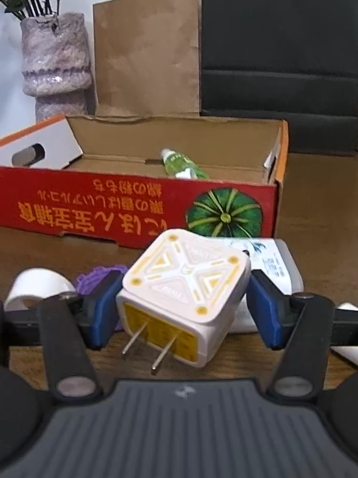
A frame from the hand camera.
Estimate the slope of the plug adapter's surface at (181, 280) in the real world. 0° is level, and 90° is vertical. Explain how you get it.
Normal (right, down, forward): x=-0.02, y=-0.72, z=-0.69
Up: x=-0.03, y=-0.86, z=-0.51
Result: 13°
